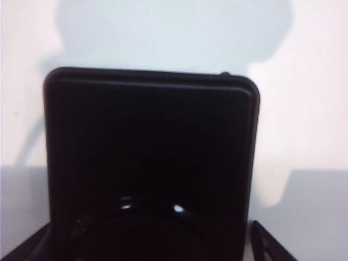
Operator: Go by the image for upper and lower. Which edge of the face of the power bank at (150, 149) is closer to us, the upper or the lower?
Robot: the upper edge
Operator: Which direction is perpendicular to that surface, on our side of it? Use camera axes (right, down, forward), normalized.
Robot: [-0.03, 0.17, -0.98]
